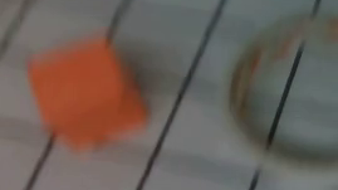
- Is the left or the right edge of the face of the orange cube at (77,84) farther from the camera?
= Left.
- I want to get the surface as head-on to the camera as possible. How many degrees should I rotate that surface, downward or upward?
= Turn it down by 31 deg.
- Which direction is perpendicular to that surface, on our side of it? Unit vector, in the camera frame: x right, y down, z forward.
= [-0.25, -0.48, -0.84]
